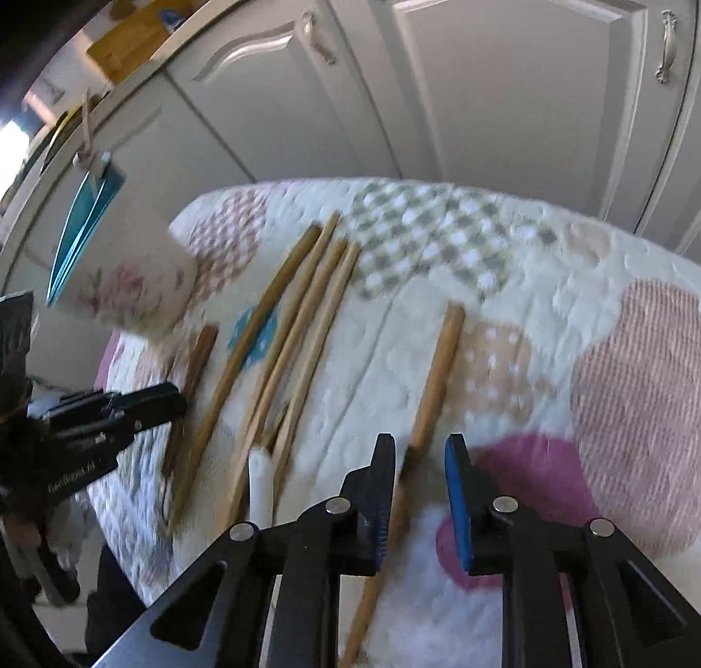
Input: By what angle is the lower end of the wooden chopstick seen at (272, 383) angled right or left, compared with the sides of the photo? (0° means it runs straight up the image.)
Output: 23 degrees left
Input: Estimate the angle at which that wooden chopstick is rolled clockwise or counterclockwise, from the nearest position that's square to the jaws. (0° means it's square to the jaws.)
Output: 24 degrees clockwise
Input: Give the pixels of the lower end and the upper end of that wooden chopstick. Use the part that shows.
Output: (220, 533) and (346, 241)
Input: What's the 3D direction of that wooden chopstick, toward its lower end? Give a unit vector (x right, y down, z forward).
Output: (-0.41, 0.88, -0.21)
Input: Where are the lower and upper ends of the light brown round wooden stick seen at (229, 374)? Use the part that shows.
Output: (172, 535) and (317, 226)
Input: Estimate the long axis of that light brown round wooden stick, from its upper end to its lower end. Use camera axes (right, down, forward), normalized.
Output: (-0.48, 0.87, -0.14)
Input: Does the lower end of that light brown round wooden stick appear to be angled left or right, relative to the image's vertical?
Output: left
